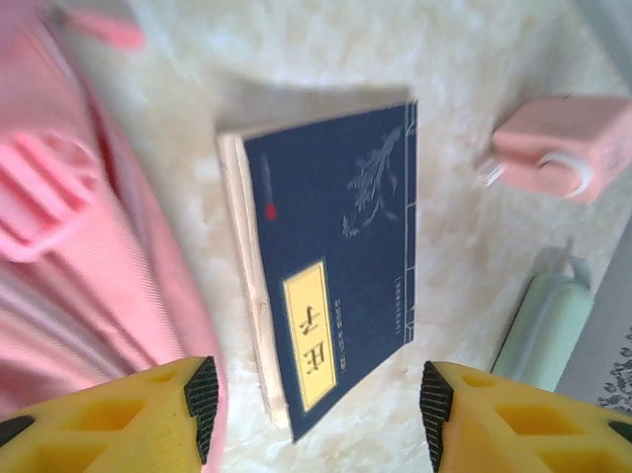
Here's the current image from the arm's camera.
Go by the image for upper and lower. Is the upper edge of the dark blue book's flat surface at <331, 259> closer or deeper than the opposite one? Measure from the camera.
Closer.
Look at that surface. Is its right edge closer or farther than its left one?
Farther.
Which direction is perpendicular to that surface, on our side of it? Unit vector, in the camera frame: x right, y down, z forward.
x=0.67, y=0.25, z=-0.70
